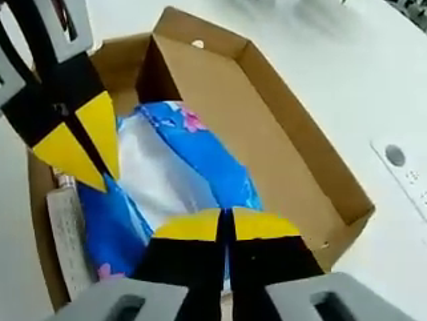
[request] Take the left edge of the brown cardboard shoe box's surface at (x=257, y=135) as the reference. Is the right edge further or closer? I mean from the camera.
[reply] Further.
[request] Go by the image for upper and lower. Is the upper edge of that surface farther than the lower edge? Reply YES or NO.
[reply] YES
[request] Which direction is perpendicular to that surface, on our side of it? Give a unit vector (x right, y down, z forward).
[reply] (0.57, -0.56, -0.60)
